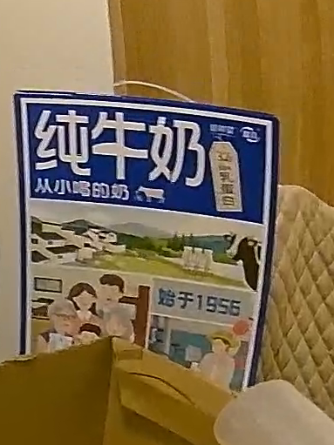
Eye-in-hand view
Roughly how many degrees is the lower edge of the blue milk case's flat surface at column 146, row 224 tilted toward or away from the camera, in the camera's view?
Away by 10 degrees
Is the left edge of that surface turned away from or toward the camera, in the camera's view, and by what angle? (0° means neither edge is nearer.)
Toward by 1 degree
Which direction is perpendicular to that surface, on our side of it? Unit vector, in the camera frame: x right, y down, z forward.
(0.04, 0.17, -0.98)
